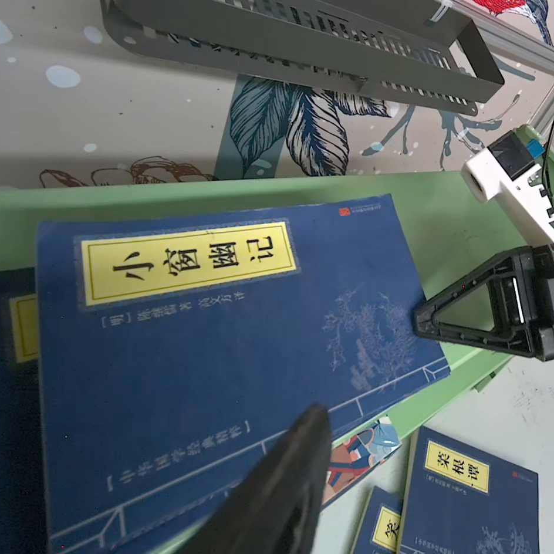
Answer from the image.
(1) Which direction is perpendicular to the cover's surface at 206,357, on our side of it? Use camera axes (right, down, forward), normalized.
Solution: (0.22, -0.47, -0.86)
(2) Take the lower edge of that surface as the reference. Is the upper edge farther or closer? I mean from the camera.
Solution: Farther
